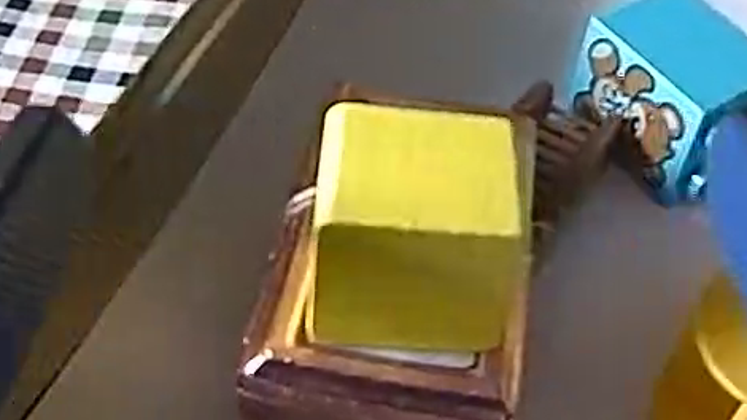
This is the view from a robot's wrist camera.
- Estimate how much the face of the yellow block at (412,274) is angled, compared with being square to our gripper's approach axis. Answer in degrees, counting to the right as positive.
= -3
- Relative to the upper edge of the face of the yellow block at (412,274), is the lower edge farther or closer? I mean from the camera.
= Farther
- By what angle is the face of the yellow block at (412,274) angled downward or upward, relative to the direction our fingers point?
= 9° down
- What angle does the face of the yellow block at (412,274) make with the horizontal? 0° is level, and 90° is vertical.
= 85°
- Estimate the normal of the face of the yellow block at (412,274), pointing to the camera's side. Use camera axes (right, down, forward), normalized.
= x=-0.06, y=0.70, z=-0.71
